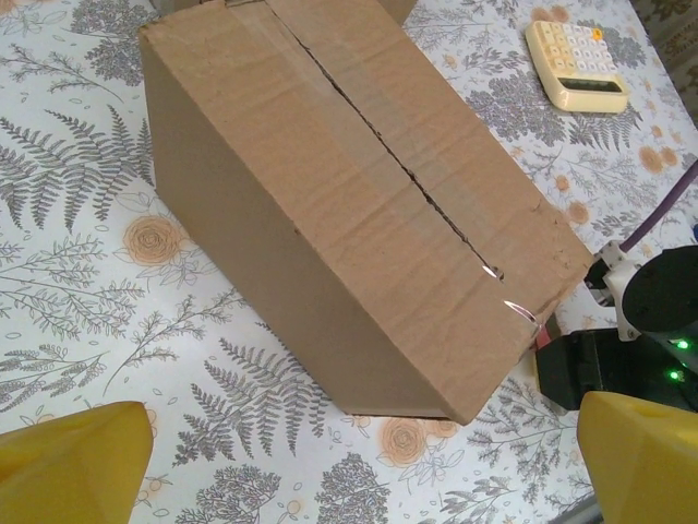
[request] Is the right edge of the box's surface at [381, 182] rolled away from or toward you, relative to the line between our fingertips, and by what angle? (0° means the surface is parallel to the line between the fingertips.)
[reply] away by 21°
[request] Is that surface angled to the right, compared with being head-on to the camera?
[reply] yes
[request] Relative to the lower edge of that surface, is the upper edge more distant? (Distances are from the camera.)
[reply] yes
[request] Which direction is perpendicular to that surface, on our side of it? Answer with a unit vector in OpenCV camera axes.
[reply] [0.33, -0.30, -0.89]
